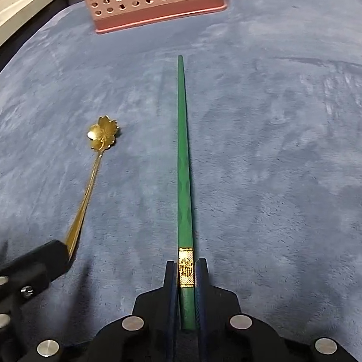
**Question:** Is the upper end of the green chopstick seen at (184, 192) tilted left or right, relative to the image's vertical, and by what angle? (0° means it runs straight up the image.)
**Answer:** Left by 2 degrees

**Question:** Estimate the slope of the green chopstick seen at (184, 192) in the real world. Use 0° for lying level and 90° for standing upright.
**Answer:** 6 degrees

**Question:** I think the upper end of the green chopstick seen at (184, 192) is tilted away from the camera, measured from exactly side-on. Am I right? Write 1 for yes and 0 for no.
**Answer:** 1

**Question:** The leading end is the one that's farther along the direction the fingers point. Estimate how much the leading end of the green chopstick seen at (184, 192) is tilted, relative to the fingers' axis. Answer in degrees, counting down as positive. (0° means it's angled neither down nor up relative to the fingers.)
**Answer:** -40

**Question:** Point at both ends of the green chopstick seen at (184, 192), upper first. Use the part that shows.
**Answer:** (180, 55) and (188, 330)

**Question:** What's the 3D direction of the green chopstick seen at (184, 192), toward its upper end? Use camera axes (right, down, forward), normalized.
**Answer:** x=-0.02, y=-0.77, z=0.63

